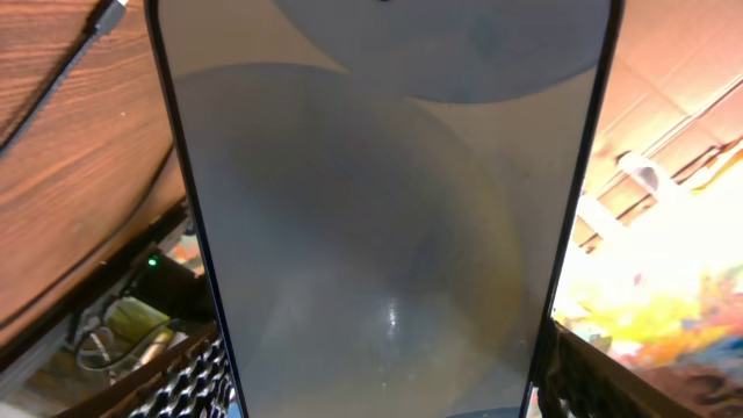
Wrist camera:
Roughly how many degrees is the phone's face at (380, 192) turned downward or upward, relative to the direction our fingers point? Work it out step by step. Normal (right, down, forward): x=0.00, y=0.43, z=-0.90
Fingers: x=0.01, y=-0.44, z=0.90
Result: Upward by 1 deg
